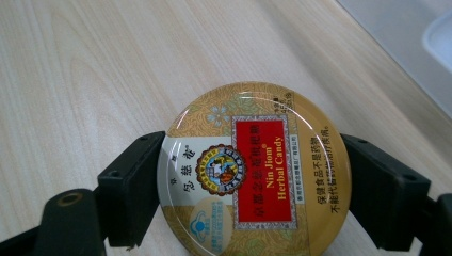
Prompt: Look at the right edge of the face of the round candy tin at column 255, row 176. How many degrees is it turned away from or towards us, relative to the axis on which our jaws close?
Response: Towards by 2°

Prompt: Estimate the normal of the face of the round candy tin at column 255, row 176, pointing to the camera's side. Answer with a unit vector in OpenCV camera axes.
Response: (-0.02, -0.22, -0.98)

